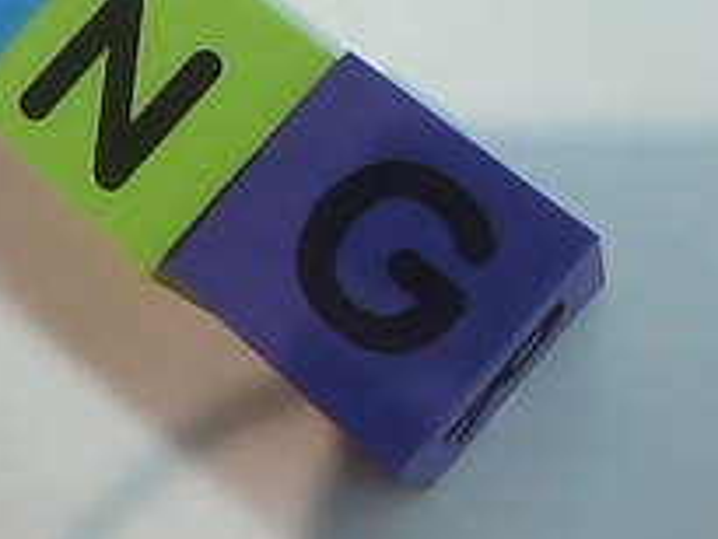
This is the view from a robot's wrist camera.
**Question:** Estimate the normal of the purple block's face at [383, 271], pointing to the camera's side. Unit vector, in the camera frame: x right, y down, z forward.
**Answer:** [-0.14, -0.14, -0.98]

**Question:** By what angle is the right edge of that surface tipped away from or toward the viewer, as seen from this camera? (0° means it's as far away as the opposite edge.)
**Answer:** 7 degrees toward the viewer.

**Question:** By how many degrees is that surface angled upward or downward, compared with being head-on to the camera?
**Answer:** 8 degrees upward.

